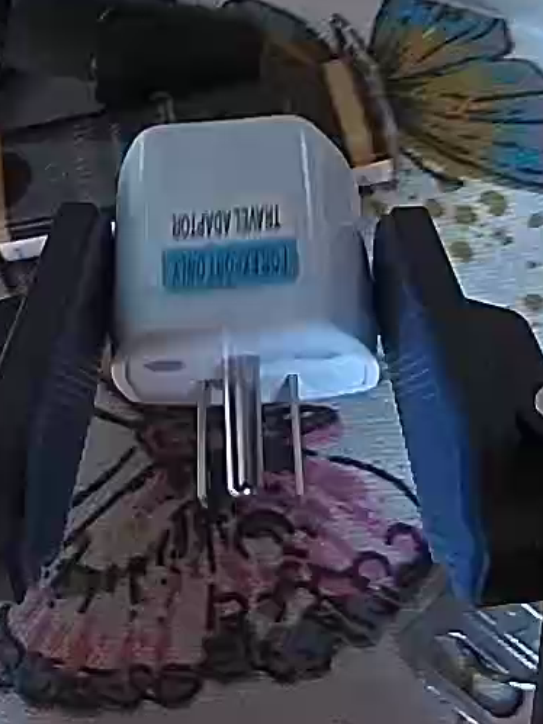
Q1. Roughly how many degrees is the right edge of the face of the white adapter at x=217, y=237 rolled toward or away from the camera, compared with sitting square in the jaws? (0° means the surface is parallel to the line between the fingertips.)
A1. 4° toward

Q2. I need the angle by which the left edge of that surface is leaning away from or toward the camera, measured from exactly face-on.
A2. 5° away

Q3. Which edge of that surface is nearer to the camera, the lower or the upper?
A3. lower

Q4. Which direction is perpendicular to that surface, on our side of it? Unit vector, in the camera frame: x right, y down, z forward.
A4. (-0.03, -0.23, -0.97)

